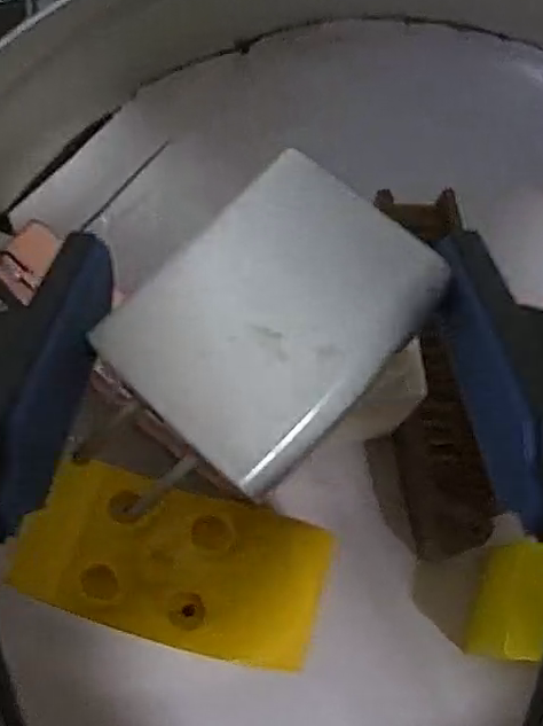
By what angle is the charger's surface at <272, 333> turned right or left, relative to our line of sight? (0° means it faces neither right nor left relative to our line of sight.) 1° left
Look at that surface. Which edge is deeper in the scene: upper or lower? the upper edge
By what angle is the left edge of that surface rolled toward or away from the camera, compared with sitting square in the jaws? 2° away from the camera
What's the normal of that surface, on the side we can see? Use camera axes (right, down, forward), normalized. [-0.01, -0.19, -0.98]
